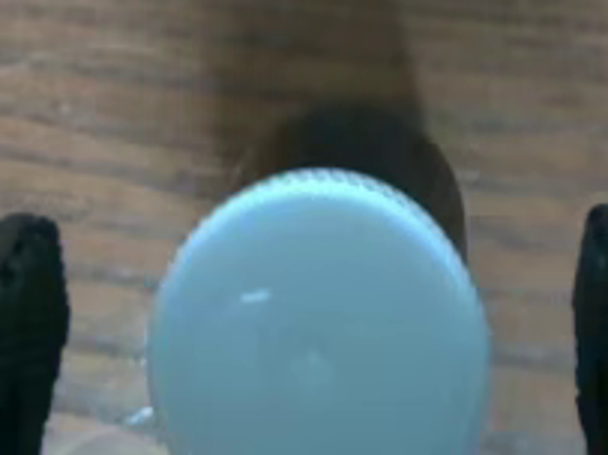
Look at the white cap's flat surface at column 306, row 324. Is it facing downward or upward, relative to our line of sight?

downward

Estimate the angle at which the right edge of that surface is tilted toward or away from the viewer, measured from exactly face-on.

1 degree toward the viewer

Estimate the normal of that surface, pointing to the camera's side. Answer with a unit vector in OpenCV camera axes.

(-0.02, 0.18, -0.98)

